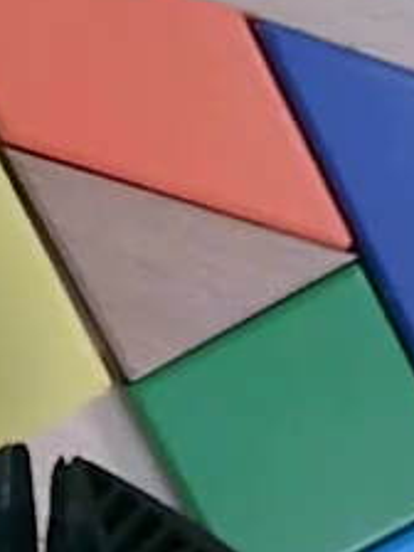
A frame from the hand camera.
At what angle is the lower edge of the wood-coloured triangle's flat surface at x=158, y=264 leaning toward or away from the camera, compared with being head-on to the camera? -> Toward the camera by 4°
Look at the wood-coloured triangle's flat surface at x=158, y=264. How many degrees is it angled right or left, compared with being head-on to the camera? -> Right by 6°
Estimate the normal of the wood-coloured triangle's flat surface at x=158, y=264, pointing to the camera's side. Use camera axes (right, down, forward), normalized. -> (0.15, -0.06, -0.99)
